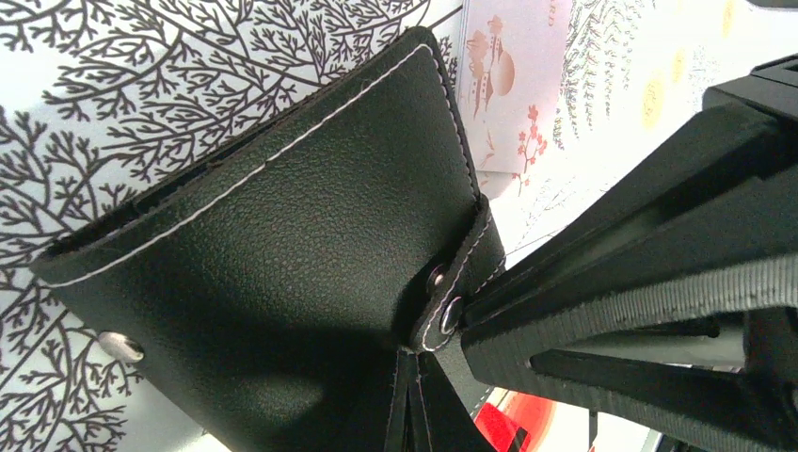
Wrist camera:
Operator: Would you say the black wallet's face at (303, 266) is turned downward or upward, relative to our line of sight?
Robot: Downward.
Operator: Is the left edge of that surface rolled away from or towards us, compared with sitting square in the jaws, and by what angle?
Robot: Towards us by 42 deg.
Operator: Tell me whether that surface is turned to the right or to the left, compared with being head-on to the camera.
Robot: To the right.
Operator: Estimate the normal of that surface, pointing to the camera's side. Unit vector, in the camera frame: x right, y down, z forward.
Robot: (0.65, 0.19, -0.73)
